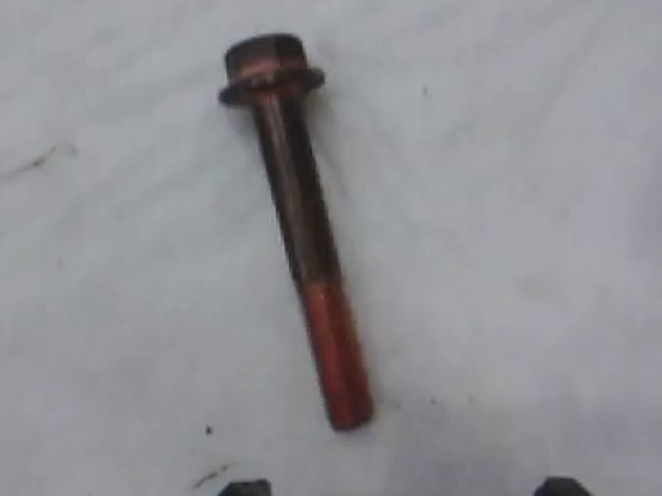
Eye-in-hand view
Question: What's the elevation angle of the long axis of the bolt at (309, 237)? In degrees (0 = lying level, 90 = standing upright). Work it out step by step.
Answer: Ends: upper (260, 35); lower (355, 429)
Axis, lower to upper (right, down, forward): (-0.23, -0.97, 0.02)
Up: (-0.11, 0.01, -0.99)
Result: 0°

